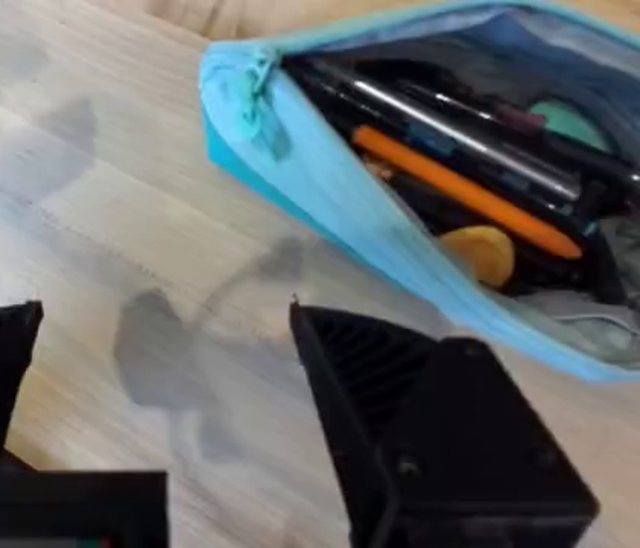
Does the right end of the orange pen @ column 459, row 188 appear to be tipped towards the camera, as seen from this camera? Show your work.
Ends: right column 581, row 256; left column 354, row 130
Axis, left to right (right, down, forward): x=0.84, y=0.52, z=0.12
Result: nope
